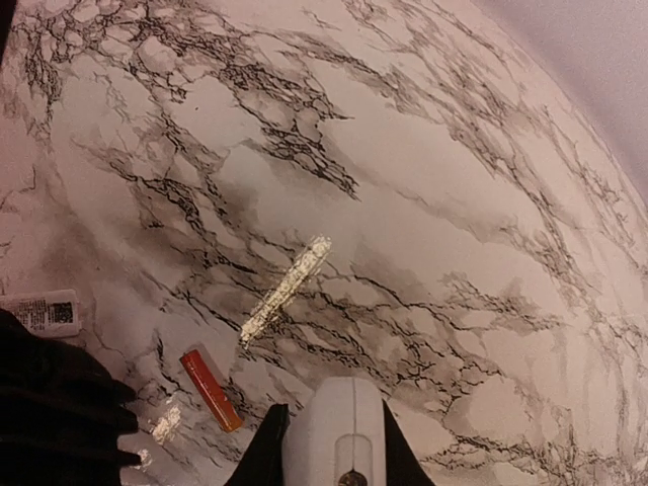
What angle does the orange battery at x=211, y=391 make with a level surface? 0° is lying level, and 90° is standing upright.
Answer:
1 deg.
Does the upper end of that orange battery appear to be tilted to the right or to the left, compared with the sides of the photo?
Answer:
Left.
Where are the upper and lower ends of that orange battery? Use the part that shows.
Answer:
x=187, y=353 and x=236, y=429
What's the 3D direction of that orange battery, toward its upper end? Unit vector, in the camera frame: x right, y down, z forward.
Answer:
[-0.53, -0.84, 0.10]
